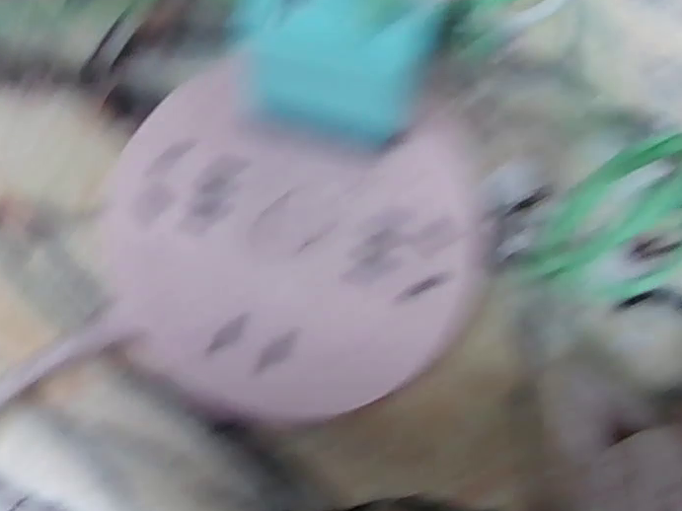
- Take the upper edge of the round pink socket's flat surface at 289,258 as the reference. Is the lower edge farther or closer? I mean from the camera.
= closer
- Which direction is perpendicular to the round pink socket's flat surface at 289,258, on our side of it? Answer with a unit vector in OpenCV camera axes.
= (0.08, -0.26, -0.96)
